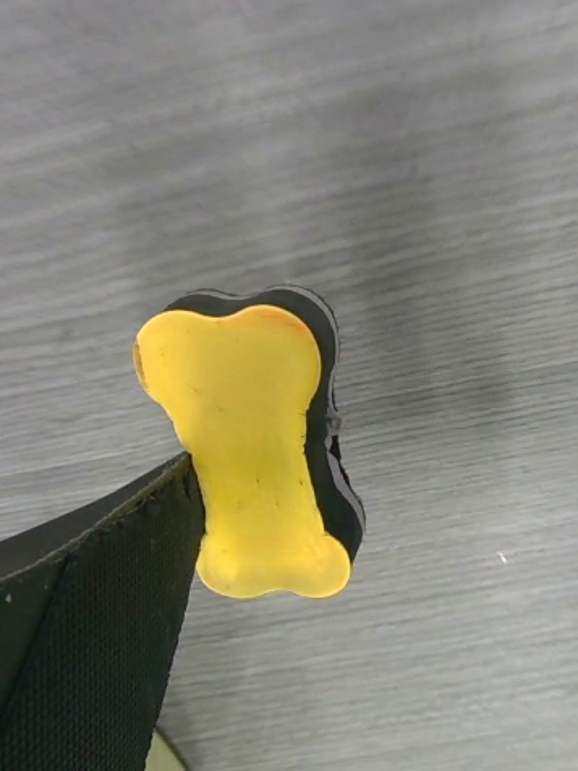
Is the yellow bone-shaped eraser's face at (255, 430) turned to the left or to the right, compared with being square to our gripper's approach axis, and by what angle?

left by 5 deg

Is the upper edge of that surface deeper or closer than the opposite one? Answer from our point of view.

closer

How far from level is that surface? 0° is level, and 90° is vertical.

10 deg

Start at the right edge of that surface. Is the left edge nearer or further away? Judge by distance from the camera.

further away

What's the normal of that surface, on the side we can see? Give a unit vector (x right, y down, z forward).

[-0.26, 0.41, -0.88]

